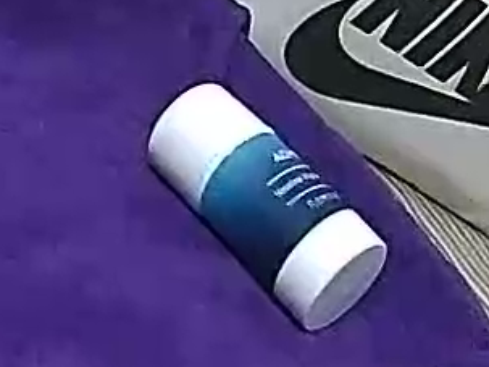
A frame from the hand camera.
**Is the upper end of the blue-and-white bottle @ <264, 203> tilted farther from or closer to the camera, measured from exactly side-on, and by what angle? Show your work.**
Ends: upper <165, 106>; lower <357, 304>
Axis, lower to upper (right, down, forward): [-0.65, -0.64, 0.41]
Result: 23 degrees farther from the camera

